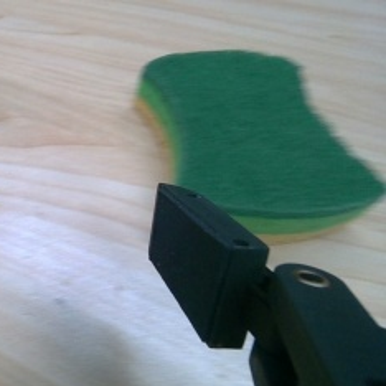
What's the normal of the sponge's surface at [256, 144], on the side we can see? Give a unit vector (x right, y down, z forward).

(0.27, -0.59, -0.77)

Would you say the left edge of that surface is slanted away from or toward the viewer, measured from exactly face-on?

Toward the viewer

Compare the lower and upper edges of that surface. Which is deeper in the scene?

The upper edge

